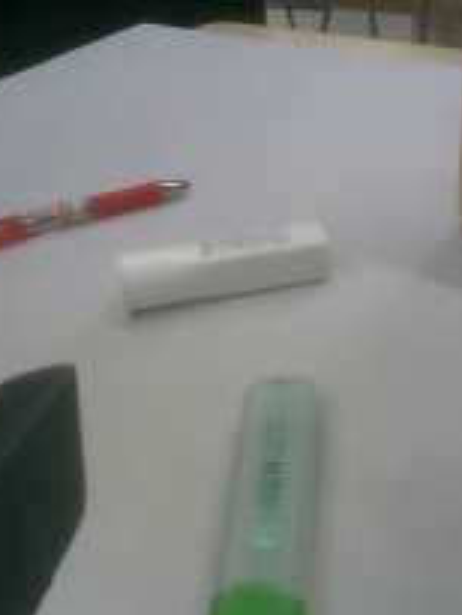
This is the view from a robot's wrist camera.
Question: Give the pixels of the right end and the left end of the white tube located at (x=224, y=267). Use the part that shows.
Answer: (x=327, y=251) and (x=120, y=282)

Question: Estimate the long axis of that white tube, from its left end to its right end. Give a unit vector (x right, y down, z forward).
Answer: [0.98, -0.16, 0.09]

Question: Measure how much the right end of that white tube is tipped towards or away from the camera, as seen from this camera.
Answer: Away by 5 degrees

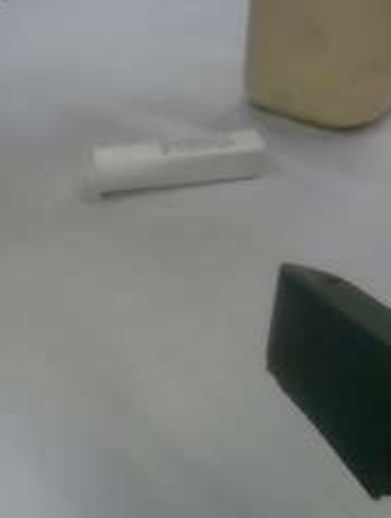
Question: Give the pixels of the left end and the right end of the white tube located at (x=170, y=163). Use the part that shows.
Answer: (x=83, y=175) and (x=265, y=150)

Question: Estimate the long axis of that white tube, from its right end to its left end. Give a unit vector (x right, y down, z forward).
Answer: [-0.97, 0.13, -0.22]

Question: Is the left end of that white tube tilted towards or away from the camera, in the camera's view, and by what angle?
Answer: Towards by 11 degrees

